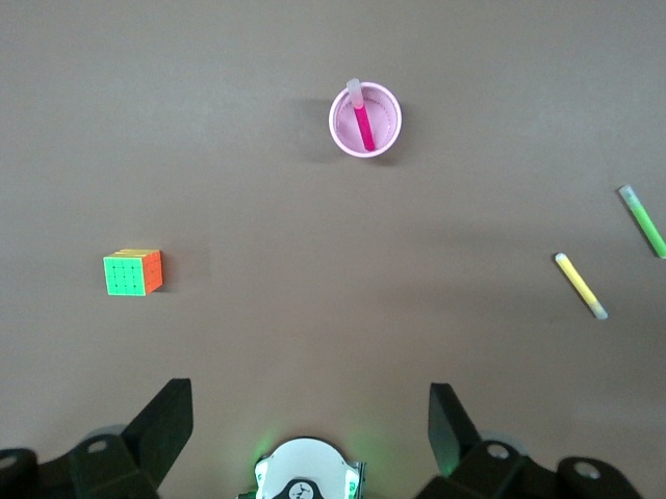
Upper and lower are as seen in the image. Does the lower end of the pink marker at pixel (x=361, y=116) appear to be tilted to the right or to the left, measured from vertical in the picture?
right

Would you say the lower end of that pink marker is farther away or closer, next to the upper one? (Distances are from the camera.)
farther away

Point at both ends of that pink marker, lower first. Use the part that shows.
(x=371, y=151) and (x=351, y=79)

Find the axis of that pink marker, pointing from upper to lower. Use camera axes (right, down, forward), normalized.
[0.25, 0.39, 0.89]

